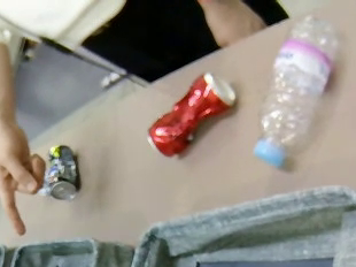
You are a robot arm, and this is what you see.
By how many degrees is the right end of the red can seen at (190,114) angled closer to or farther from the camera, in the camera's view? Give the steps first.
Ends: right (224,80); left (156,148)
Axis, left to right (right, down, forward): (0.64, -0.63, -0.43)
Result: 23 deg closer

